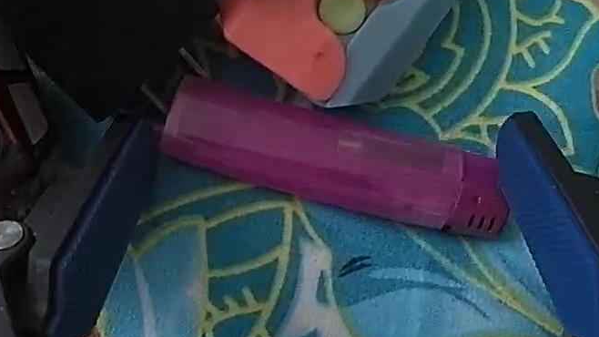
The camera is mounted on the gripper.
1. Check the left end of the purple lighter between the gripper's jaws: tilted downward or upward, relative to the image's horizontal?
up
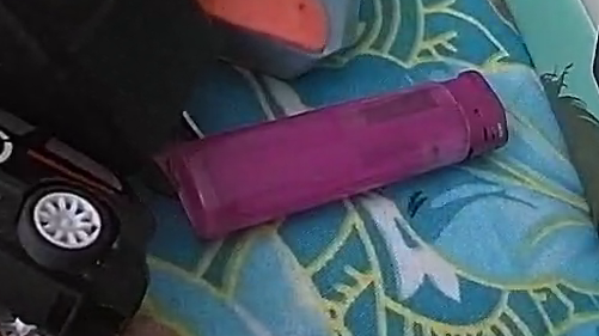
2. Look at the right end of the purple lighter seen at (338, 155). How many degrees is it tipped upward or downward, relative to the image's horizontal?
16 degrees up
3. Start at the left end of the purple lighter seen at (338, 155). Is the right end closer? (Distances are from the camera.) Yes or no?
no
